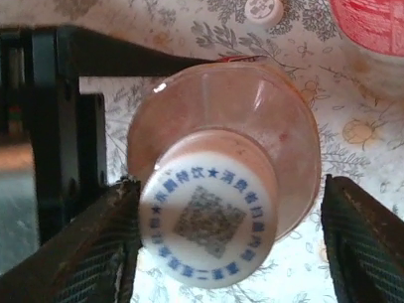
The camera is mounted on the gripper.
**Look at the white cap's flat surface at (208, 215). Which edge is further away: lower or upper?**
lower

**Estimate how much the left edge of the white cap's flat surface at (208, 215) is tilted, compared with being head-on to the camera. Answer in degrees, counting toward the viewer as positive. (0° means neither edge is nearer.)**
-10

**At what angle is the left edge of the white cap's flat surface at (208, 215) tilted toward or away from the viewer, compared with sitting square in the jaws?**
away by 6 deg

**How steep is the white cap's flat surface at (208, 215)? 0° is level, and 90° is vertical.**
30 deg

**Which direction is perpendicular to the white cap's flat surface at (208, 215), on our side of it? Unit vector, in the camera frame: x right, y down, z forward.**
(-0.17, 0.35, -0.92)

